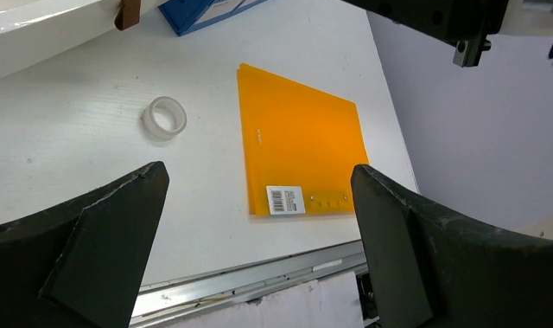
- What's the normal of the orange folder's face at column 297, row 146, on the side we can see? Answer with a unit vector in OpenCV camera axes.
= x=0.65, y=-0.27, z=-0.71
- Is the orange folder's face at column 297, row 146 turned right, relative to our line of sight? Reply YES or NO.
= YES
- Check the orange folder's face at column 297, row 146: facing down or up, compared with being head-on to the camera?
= Up
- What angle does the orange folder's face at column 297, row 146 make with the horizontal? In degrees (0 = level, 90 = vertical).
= 1°
